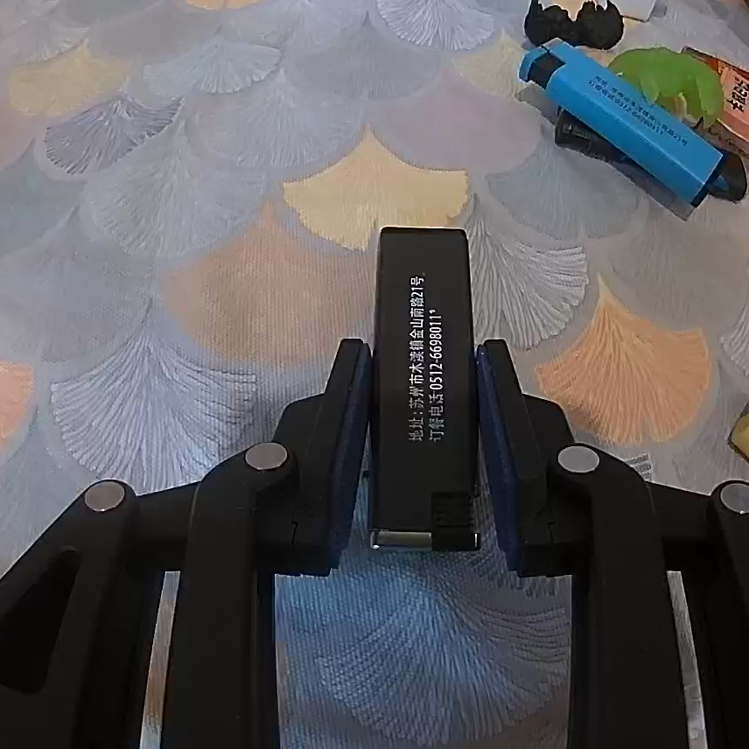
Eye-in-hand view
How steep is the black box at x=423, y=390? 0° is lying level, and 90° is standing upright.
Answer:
0°.
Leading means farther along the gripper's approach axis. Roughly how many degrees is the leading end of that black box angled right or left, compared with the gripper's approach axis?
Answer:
2° right.
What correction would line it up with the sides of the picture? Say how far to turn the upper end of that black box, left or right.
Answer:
Turn it 1° left.
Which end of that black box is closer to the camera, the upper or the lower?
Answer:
The lower end.
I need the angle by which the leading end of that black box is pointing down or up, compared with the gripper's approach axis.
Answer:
37° up.
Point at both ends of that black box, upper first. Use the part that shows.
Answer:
x=427, y=228 and x=419, y=550
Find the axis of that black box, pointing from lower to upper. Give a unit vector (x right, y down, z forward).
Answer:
(0.07, -0.93, 0.36)
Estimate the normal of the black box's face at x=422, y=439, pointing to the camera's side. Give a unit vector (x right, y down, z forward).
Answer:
(-0.04, -0.35, -0.94)
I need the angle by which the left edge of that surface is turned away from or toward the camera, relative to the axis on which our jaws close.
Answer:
1° toward the camera.
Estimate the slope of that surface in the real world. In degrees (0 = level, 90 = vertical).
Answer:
6°.
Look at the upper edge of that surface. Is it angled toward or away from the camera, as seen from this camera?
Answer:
Away from the camera.
